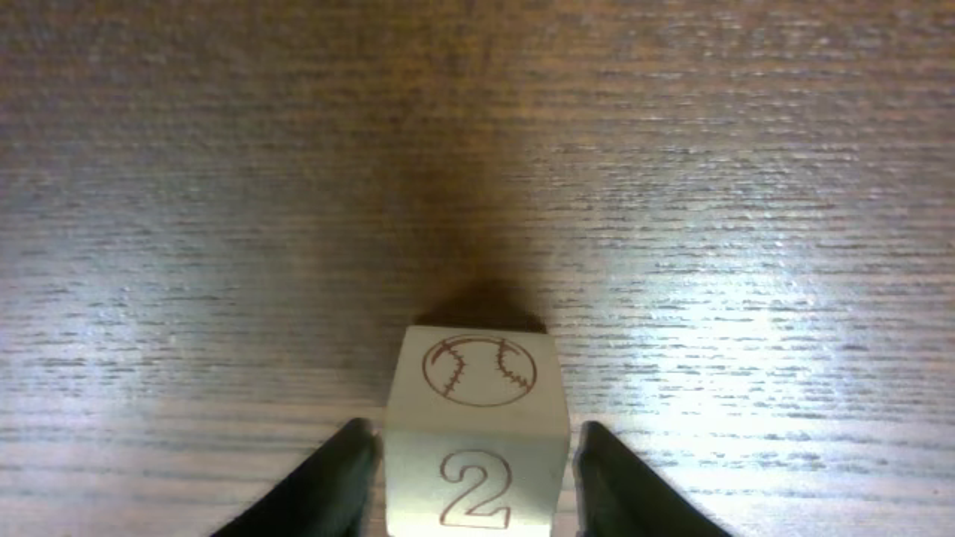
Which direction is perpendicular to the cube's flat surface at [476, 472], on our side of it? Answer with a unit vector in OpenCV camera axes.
x=-0.01, y=0.32, z=-0.95
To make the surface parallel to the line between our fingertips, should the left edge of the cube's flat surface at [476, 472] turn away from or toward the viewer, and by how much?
0 degrees.
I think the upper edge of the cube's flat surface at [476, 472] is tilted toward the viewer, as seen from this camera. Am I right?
Yes.
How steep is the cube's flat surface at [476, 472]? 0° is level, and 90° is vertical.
8 degrees.
